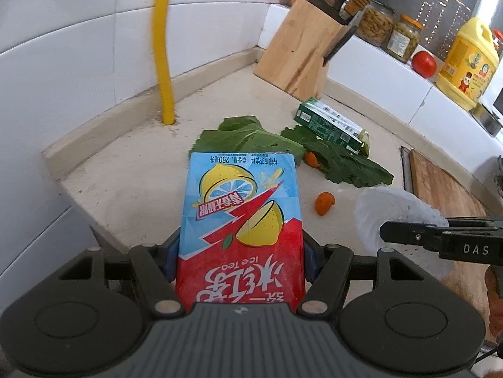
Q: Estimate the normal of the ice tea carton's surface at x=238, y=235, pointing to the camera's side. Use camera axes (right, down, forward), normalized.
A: [0.06, -0.46, -0.89]
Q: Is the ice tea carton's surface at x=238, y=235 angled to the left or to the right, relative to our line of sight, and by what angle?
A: right by 1°
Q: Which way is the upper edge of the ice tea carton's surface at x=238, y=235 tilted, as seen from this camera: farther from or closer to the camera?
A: farther
